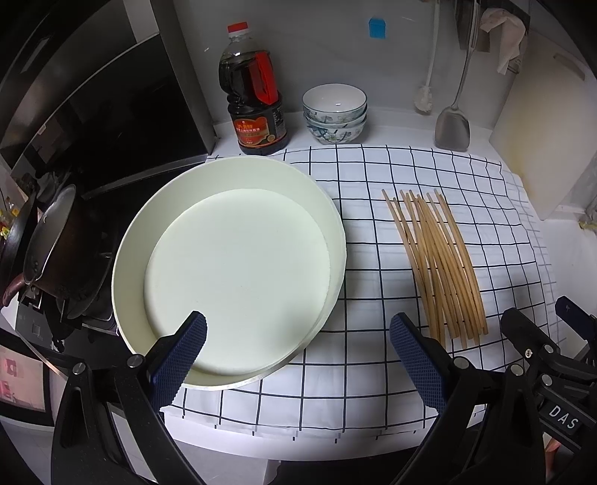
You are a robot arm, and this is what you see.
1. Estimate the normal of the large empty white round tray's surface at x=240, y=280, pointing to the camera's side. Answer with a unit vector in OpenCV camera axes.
(-0.08, -0.50, -0.86)
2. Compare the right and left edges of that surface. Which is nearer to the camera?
right
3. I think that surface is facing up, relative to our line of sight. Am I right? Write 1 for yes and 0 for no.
1
